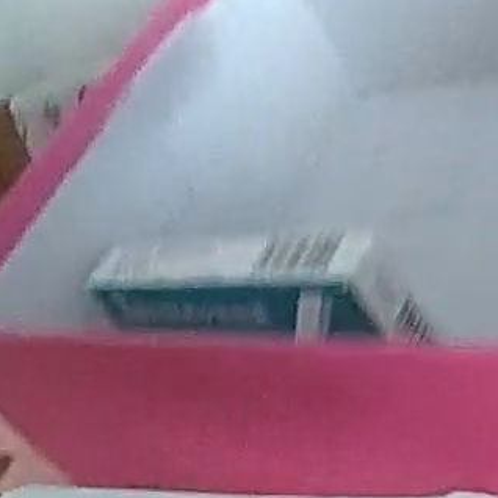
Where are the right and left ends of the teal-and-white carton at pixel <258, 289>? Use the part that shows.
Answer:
<427, 289> and <88, 290>
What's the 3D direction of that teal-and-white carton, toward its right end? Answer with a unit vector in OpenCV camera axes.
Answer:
[0.72, -0.03, -0.69]
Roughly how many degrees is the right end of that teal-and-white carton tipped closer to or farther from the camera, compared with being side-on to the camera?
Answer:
closer to the camera by 45°
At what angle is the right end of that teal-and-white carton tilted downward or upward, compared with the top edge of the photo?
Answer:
0°
